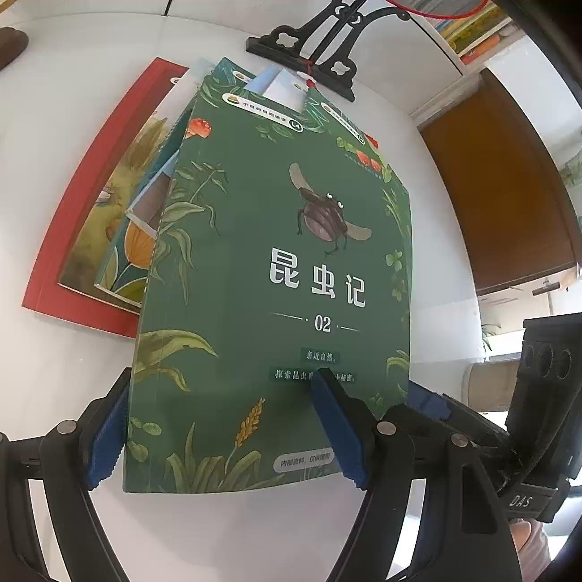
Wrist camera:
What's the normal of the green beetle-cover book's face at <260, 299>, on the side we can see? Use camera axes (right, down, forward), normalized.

x=0.58, y=-0.20, z=-0.79

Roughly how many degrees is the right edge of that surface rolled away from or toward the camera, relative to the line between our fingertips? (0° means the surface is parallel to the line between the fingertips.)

21 deg away

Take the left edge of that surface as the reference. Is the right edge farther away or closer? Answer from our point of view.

farther away

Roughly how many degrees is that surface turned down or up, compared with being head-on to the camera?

12 deg up

